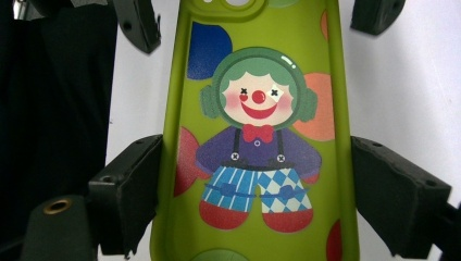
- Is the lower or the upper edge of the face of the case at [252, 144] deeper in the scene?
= the upper edge
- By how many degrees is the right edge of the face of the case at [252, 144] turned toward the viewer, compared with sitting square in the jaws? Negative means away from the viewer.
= 2
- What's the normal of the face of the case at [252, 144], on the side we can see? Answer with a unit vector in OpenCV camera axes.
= [-0.03, -0.22, -0.98]
